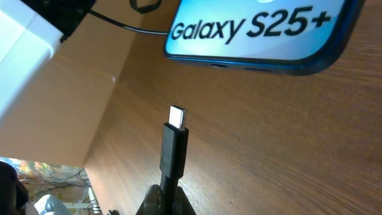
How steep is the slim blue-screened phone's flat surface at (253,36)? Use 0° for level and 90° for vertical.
4 degrees.

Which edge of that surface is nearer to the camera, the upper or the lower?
Lower.

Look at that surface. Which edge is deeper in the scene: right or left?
Left.

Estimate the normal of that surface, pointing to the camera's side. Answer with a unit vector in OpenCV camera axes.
[-0.64, -0.27, -0.72]

